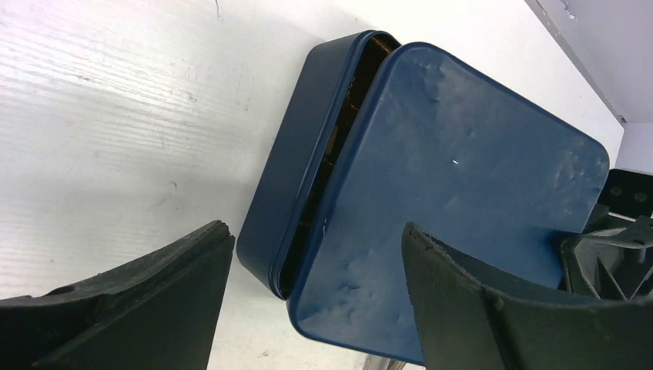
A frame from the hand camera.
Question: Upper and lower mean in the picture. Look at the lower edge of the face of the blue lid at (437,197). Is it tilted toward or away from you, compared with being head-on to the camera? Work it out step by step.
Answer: Normal (right, down, forward): [0.24, 0.17, -0.96]
Result: Away.

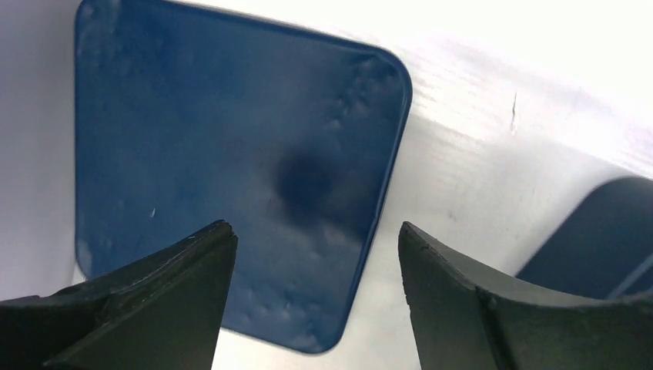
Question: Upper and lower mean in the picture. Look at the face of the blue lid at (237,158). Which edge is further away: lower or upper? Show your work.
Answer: Normal (right, down, forward): [-0.15, 0.24, -0.96]
Result: Lower.

